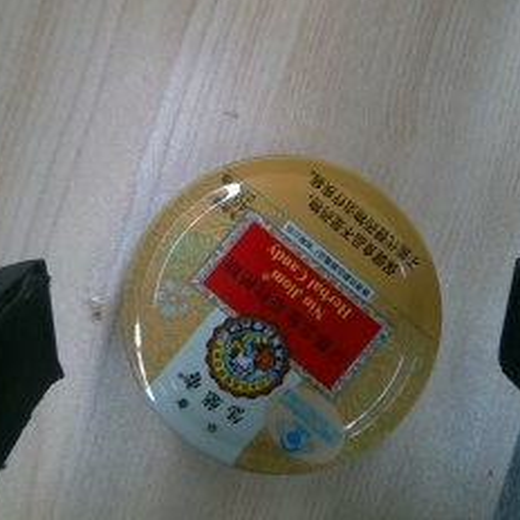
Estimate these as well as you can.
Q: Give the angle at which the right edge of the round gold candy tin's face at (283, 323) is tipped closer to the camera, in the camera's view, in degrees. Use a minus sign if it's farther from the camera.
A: -6
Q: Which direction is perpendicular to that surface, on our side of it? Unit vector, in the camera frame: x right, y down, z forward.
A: (0.05, 0.02, -1.00)
